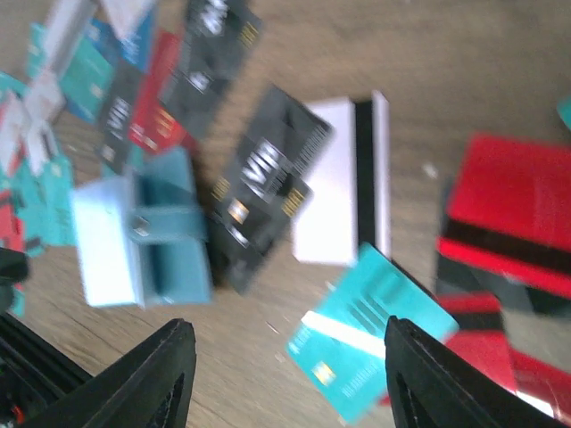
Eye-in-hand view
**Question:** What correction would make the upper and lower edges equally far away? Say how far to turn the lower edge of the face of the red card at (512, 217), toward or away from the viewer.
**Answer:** turn it toward the viewer by 3 degrees

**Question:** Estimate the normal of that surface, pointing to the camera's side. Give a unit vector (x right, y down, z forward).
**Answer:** (-0.54, 0.04, -0.84)

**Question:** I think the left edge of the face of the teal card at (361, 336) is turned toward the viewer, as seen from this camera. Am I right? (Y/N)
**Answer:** N

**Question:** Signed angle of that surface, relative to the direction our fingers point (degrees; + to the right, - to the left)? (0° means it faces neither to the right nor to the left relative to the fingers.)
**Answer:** -34

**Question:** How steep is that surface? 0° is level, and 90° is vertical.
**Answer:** 1 degree

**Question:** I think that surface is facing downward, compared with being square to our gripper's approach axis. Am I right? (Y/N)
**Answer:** N

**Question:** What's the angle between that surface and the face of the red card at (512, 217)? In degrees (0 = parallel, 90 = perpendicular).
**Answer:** 1 degree

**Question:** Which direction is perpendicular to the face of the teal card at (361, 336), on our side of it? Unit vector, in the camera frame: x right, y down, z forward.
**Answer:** (-0.54, 0.05, -0.84)

